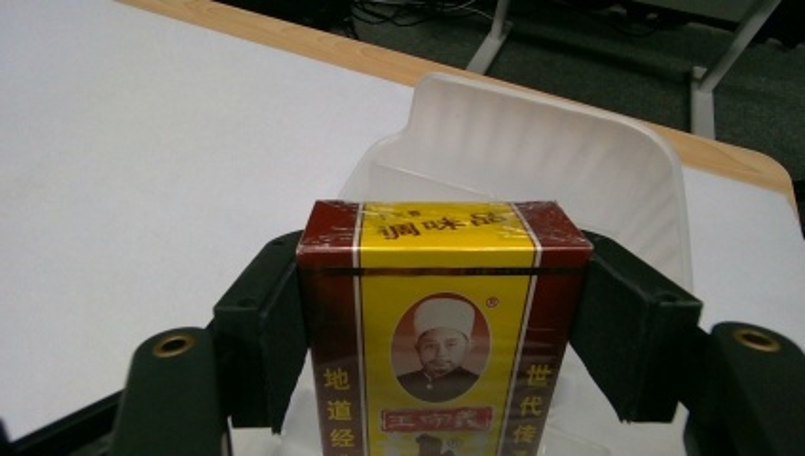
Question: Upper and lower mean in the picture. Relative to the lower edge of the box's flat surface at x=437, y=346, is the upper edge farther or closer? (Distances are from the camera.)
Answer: Closer.

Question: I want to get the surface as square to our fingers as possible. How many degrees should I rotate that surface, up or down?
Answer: Turn it up by 6°.

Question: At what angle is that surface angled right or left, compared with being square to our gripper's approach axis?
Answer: Right by 1°.

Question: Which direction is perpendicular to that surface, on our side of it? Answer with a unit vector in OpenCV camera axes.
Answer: x=0.02, y=0.40, z=-0.91

